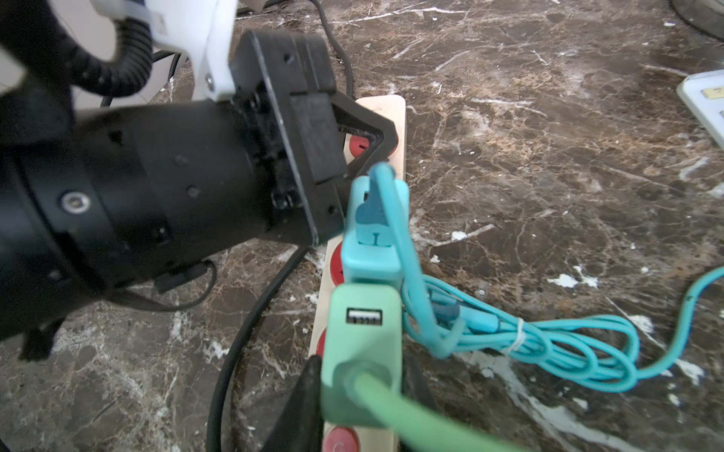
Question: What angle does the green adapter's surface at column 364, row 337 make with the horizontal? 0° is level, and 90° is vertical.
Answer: 12°.

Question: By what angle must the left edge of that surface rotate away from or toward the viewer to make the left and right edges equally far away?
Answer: Turn it 1° toward the viewer.

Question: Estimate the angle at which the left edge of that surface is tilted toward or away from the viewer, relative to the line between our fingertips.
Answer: 1° away.

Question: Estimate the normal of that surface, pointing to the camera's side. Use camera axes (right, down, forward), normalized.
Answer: (-0.02, -0.40, -0.92)

